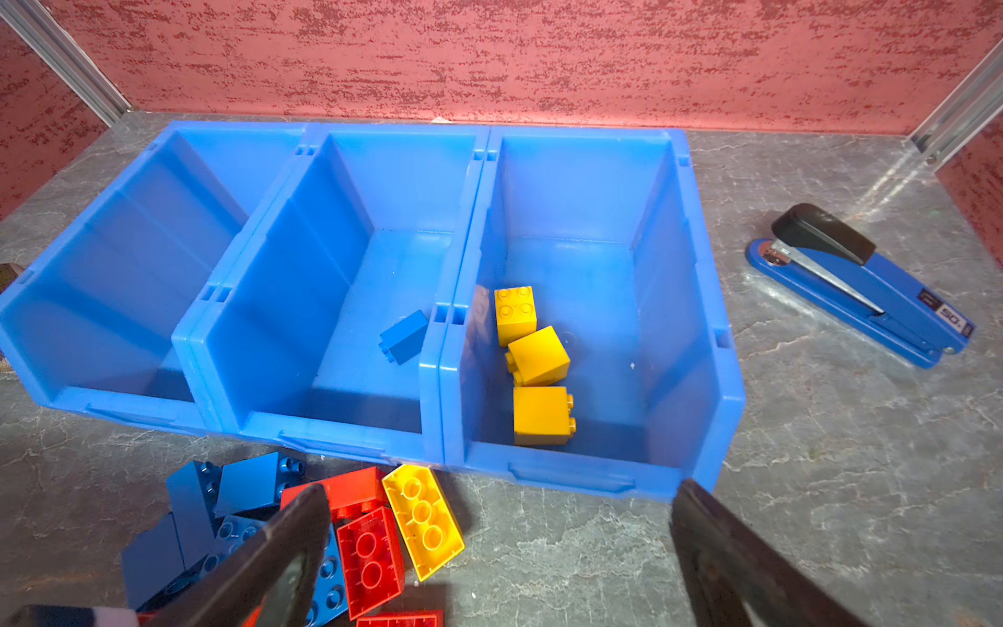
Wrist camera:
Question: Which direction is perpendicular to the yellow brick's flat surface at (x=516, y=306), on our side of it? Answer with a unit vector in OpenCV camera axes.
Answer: [-0.07, -0.41, -0.91]

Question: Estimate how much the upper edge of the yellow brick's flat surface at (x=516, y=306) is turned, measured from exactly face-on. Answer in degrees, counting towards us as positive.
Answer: -25

